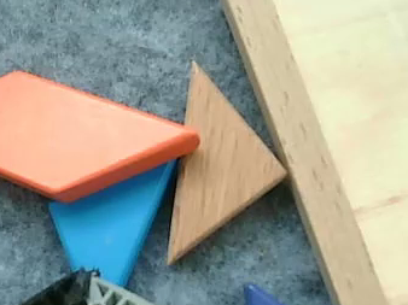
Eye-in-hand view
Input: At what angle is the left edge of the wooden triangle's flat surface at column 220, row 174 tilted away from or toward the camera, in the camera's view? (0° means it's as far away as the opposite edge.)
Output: 1° away from the camera
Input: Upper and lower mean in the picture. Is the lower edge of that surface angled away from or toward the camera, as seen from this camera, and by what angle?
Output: 8° toward the camera
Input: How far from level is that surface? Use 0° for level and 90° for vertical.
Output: 2°
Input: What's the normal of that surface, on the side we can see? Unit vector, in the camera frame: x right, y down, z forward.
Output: x=-0.04, y=-0.18, z=-0.98
